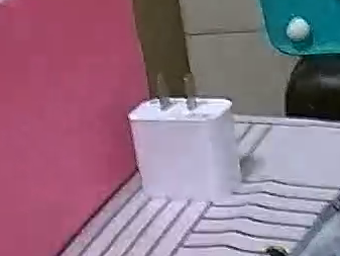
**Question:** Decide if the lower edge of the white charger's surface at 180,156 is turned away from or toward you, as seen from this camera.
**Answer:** Away from me

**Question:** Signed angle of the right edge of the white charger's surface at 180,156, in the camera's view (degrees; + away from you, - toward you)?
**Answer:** -24

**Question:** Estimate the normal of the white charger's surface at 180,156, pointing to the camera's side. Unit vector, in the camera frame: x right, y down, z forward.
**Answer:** x=-0.38, y=0.39, z=-0.84

